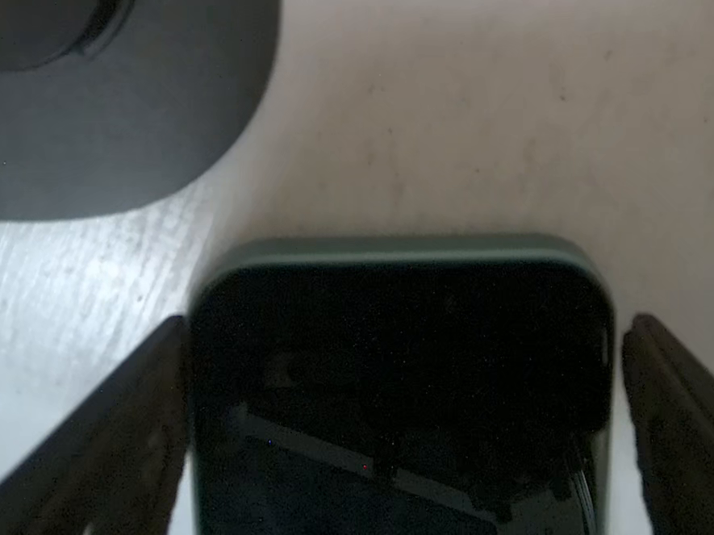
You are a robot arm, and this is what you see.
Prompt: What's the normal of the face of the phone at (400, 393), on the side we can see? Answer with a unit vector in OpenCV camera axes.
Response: [0.00, 0.42, -0.91]

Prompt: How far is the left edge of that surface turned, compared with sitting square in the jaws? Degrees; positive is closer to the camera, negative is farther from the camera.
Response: 5

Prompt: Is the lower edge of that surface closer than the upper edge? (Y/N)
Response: N

